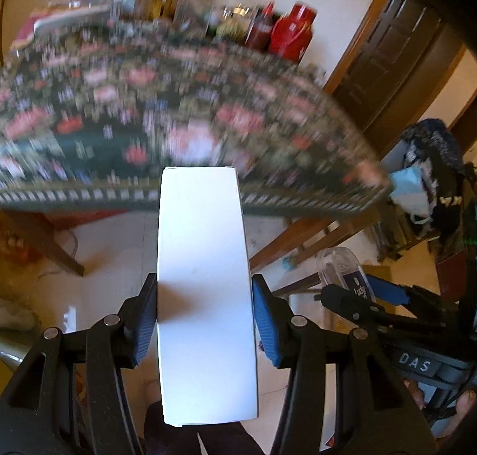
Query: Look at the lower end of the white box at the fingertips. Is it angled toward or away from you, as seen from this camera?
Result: toward
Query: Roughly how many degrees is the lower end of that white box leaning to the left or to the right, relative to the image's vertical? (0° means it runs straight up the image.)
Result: right by 3 deg
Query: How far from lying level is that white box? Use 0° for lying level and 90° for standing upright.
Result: 2 deg
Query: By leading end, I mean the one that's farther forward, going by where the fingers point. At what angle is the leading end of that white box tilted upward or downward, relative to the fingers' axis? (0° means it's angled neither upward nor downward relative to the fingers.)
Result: up by 50 deg
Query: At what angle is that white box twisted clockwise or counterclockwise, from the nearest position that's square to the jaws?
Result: CCW by 4 deg
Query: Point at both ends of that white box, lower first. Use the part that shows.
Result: x=213, y=425 and x=198, y=166
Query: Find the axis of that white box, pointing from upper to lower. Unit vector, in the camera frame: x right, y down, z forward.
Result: [0.12, 0.91, -0.40]
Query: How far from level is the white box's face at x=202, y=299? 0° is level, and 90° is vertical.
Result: 11 deg
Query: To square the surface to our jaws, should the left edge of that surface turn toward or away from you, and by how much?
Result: 0 deg
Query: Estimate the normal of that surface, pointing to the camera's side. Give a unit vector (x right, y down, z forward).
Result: [0.15, -0.41, -0.90]
